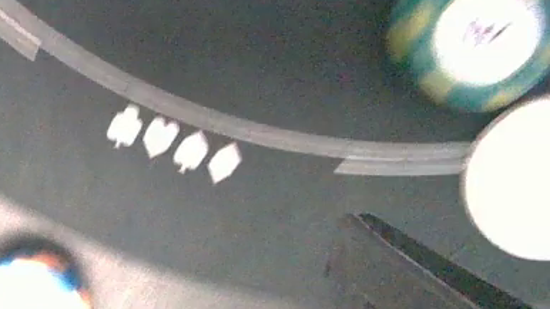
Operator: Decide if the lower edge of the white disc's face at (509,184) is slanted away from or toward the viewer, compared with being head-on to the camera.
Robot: away from the viewer
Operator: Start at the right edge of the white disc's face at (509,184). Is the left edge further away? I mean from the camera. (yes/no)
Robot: no
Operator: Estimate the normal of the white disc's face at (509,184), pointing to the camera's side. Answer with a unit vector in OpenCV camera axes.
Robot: x=0.20, y=0.27, z=-0.94
